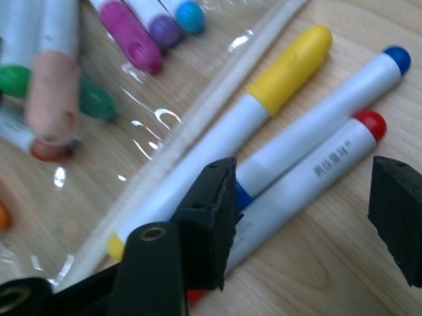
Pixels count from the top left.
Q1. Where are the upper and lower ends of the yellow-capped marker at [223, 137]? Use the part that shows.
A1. [329, 31] and [108, 254]

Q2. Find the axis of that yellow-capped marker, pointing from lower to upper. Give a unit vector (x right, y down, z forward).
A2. (0.69, -0.72, -0.07)

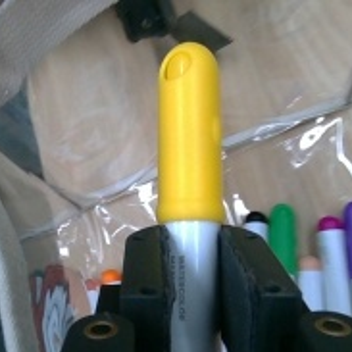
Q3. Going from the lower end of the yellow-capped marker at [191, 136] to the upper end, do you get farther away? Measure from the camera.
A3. Yes

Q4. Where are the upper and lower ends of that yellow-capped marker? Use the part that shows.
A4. [190, 42] and [192, 222]

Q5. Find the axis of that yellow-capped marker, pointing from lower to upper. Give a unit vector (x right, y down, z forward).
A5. (-0.01, -0.95, 0.30)

